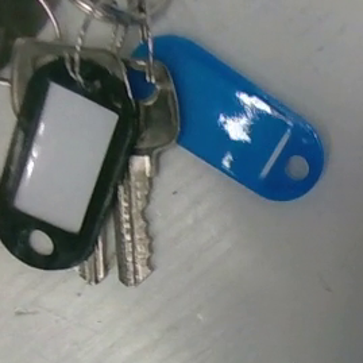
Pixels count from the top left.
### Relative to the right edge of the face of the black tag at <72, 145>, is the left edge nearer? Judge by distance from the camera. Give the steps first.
Normal (right, down, forward): (-0.30, 0.02, -0.96)
Result: no

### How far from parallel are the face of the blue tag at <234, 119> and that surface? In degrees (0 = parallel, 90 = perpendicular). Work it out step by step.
Normal (right, down, forward): (-0.20, -0.03, -0.98)
Other normal: (-0.30, 0.02, -0.96)
Result: 6°

